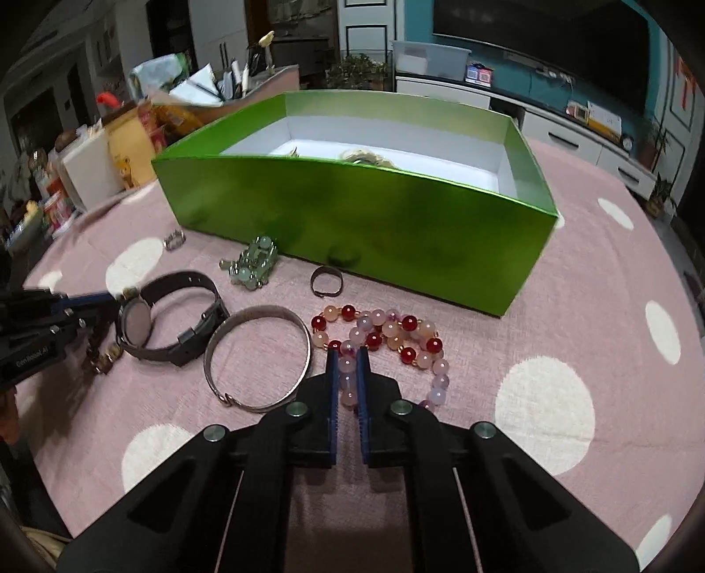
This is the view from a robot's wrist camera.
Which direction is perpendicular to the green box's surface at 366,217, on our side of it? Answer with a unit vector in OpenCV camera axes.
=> [-0.38, 0.73, -0.57]
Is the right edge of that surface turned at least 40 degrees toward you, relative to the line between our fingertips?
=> no
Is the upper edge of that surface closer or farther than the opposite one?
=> closer
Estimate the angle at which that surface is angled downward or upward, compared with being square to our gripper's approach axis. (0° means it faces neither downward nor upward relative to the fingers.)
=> downward by 37 degrees
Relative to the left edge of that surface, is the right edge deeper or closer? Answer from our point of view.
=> closer
